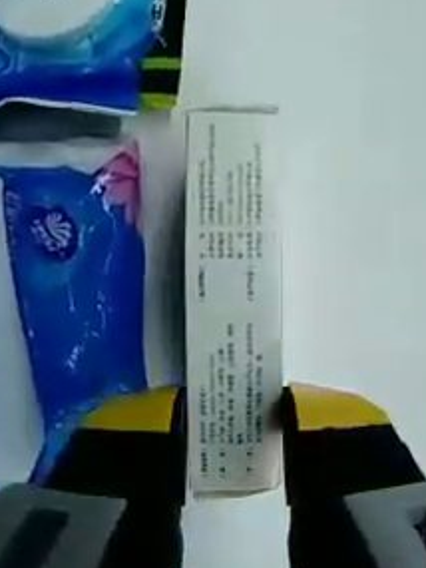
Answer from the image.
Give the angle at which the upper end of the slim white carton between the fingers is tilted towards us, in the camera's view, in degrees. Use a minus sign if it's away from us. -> -4
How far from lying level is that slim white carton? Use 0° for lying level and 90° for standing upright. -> 8°
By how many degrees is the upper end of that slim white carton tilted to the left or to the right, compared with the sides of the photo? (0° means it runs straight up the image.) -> 1° left
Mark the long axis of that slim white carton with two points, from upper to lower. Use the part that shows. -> column 233, row 108 and column 239, row 497
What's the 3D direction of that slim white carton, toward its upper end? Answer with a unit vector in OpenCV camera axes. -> x=0.00, y=-0.99, z=0.11
